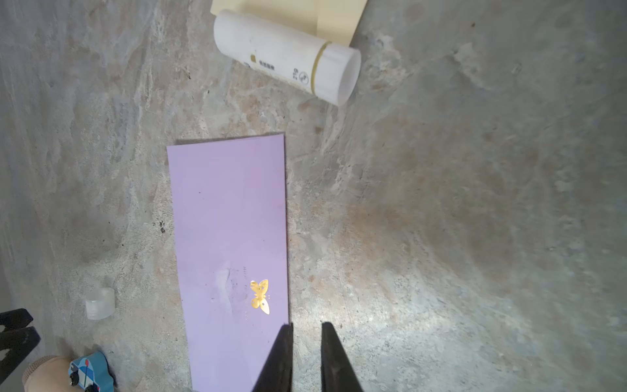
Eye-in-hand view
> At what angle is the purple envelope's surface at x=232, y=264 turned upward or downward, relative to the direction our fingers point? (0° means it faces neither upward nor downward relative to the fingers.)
19° up
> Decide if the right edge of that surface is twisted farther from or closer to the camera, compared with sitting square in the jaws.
closer
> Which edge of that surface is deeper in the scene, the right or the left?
left
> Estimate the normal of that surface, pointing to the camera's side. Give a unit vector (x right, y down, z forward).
x=-0.37, y=0.07, z=-0.93
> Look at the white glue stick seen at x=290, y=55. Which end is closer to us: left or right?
right
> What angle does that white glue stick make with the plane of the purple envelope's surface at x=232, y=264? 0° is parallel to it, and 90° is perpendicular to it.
2°
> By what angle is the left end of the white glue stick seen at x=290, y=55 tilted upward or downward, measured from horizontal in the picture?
22° up
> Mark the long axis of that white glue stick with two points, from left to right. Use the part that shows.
x=214, y=25 and x=356, y=82
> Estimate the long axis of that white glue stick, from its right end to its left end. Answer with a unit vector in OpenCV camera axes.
x=-0.81, y=-0.49, z=0.31
